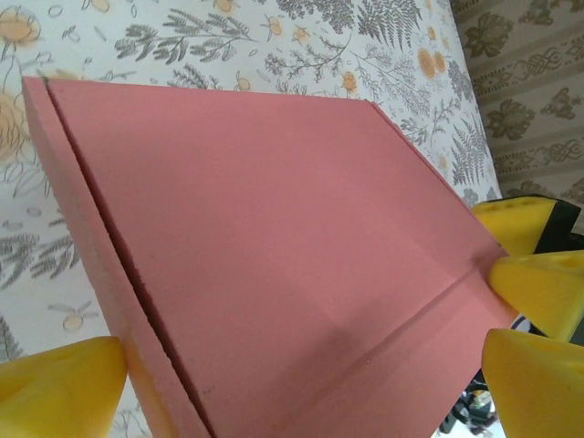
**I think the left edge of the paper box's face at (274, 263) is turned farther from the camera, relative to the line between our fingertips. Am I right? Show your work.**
Normal (right, down, forward): [0.48, -0.58, -0.66]
Line between the fingertips: [1.00, -0.02, -0.02]
Result: no

